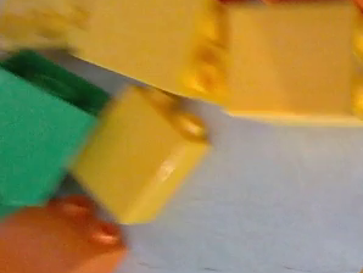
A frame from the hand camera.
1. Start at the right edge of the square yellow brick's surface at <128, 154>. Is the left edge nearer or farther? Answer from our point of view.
farther
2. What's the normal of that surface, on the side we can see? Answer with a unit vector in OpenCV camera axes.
x=-0.54, y=-0.06, z=-0.84
